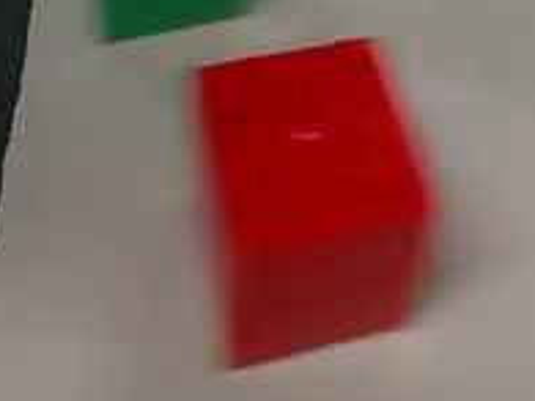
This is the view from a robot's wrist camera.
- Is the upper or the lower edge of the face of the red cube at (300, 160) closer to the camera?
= The lower edge
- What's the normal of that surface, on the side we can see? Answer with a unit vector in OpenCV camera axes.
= x=0.00, y=-0.43, z=-0.90
